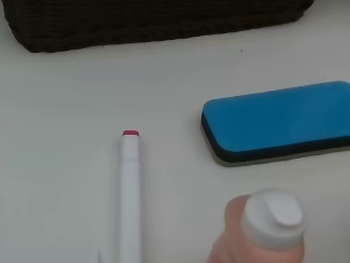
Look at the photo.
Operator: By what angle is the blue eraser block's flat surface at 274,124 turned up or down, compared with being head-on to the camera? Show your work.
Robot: Normal (right, down, forward): x=0.14, y=-0.66, z=-0.74
Result: 43° up
